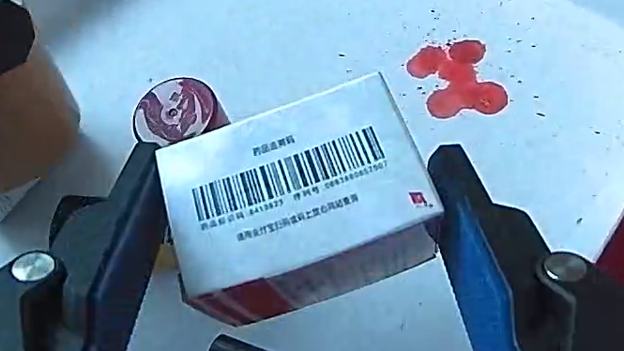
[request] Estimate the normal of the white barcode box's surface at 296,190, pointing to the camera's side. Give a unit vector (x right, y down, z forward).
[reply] (-0.14, -0.37, -0.92)
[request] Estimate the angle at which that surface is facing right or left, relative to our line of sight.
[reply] 10° left.
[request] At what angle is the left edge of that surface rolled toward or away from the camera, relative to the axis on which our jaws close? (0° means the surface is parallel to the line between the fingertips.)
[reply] 10° away.
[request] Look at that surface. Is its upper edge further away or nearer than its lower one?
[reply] Further away.
